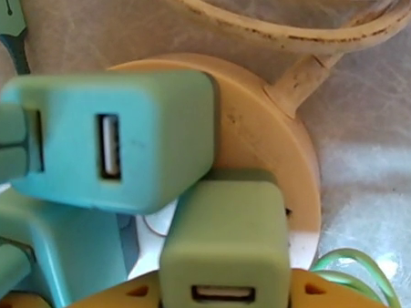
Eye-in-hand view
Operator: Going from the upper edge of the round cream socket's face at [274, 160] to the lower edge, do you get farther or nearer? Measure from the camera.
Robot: Farther
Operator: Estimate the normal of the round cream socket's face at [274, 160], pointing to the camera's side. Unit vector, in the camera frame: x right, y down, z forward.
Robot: x=-0.15, y=0.33, z=-0.93
